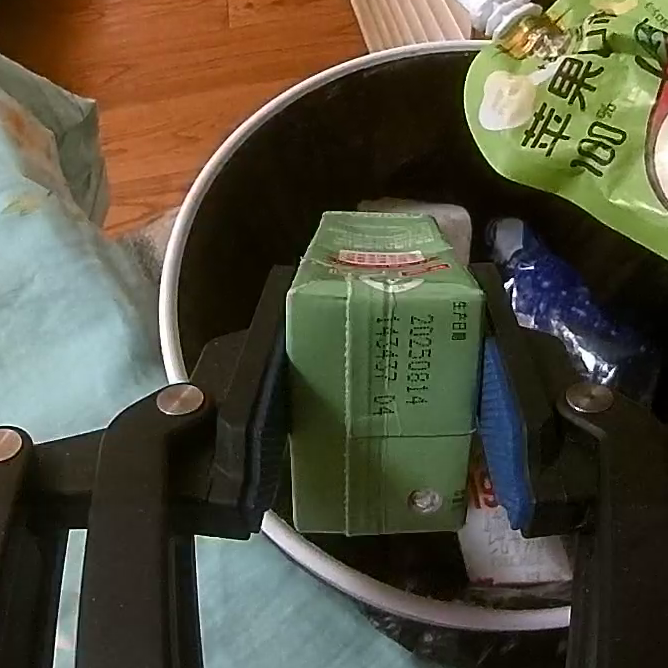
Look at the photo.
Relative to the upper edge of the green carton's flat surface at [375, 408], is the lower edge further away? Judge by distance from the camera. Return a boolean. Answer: True
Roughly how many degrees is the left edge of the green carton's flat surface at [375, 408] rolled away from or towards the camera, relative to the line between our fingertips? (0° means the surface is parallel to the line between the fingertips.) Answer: Towards by 2°
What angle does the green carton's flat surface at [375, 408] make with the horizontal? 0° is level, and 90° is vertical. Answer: 46°
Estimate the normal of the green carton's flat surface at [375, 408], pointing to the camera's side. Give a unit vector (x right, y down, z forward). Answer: [-0.03, 0.34, -0.94]
